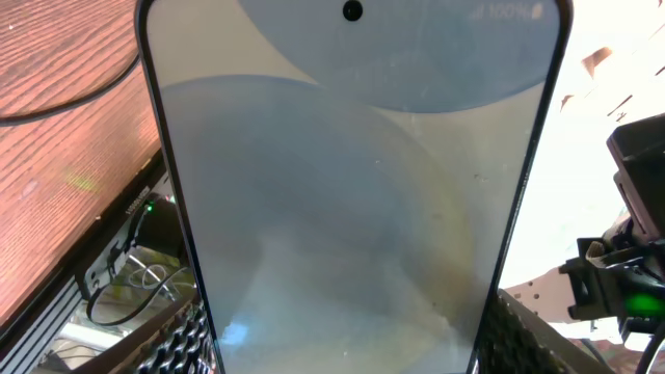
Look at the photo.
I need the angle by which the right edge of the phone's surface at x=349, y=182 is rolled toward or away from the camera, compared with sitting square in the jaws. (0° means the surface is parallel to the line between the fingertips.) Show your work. Normal (right, down, forward): (-0.04, 0.41, -0.91)
Line between the fingertips: (1.00, 0.01, 0.00)
Result: 2° toward the camera
